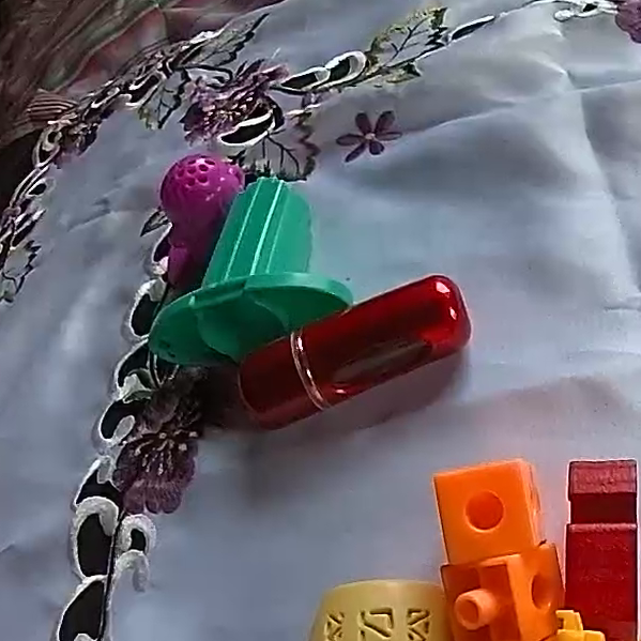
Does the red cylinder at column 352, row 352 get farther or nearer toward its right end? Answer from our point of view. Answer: Nearer
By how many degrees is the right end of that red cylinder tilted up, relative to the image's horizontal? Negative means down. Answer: 24
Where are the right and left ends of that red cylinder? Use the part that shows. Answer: column 465, row 305 and column 243, row 404
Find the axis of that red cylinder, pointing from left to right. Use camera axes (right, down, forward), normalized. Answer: [0.90, -0.39, -0.19]
